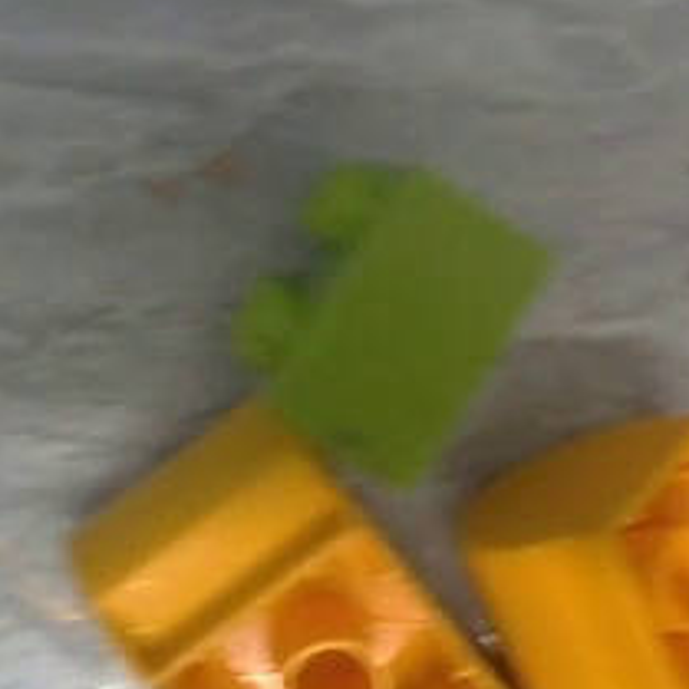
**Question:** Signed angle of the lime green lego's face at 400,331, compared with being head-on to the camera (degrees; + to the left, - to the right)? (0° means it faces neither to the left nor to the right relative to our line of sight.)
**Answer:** -8

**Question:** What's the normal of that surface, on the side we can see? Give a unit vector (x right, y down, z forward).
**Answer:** (0.09, 0.13, -0.99)

